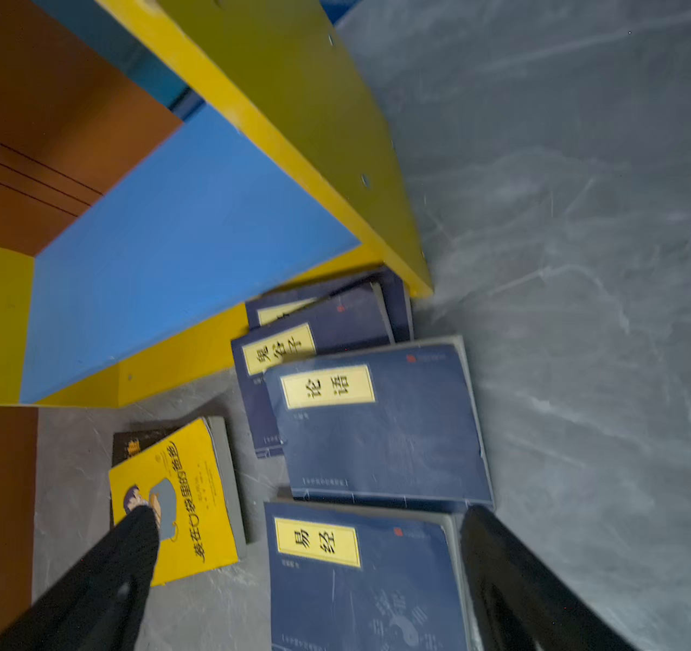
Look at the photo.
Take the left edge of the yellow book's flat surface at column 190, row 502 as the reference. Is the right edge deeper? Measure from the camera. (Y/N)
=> N
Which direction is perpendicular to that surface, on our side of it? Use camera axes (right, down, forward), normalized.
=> (-0.46, -0.11, -0.88)
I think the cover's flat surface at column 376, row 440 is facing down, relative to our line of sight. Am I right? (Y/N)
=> Y
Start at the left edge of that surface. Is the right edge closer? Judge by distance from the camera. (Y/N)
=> Y
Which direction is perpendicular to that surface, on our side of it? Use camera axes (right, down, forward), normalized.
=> (-0.43, 0.11, -0.89)
